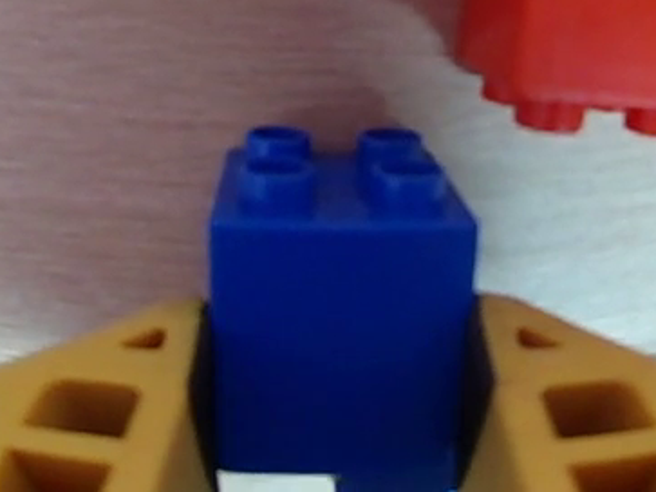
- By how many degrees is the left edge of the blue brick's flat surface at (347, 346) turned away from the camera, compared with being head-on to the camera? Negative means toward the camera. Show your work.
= Normal (right, down, forward): [0.03, 0.33, -0.94]
Result: -4
